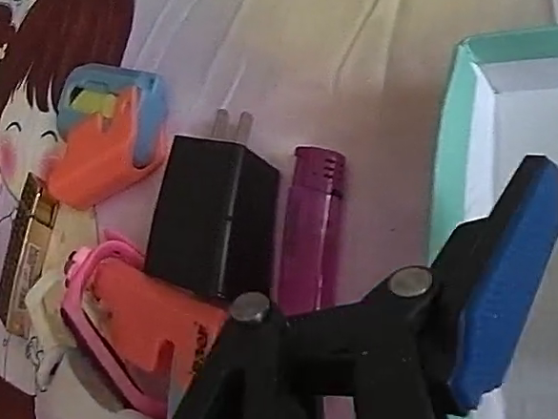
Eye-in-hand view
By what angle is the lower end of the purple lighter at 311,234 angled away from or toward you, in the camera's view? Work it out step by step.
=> Ends: lower 303,320; upper 324,147
Axis, upper to lower (right, down, forward): x=-0.21, y=0.97, z=-0.08
Result: toward me by 3°
